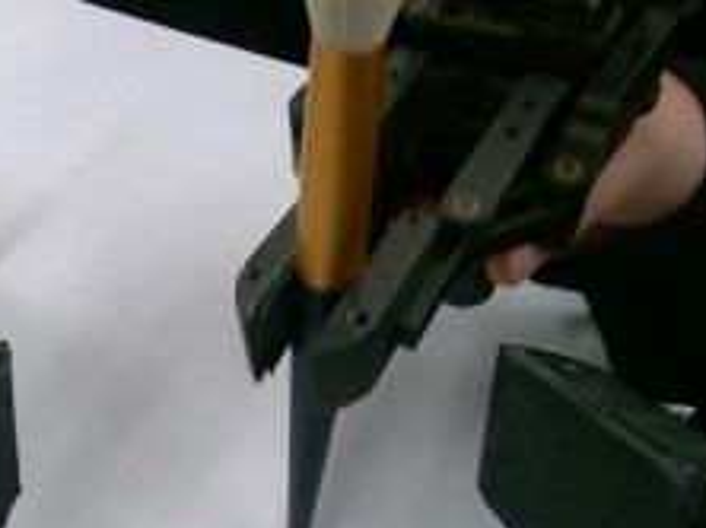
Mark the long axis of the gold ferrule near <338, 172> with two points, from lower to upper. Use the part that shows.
<327, 290> and <350, 42>

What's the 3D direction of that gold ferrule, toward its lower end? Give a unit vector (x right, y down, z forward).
(-0.08, 0.82, 0.57)

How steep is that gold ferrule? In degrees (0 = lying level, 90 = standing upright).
77 degrees

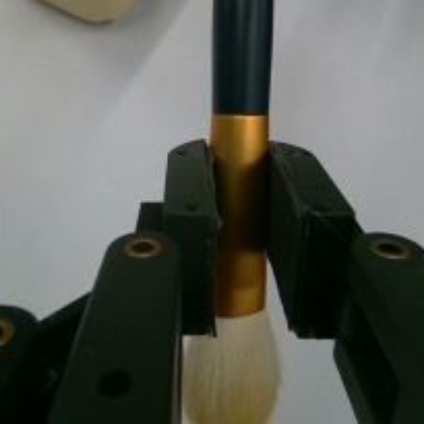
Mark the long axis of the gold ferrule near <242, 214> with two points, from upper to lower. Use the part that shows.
<245, 114> and <240, 317>

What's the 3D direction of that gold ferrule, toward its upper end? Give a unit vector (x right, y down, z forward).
(0.00, -0.94, -0.34)

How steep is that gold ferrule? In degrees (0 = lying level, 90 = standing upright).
38 degrees

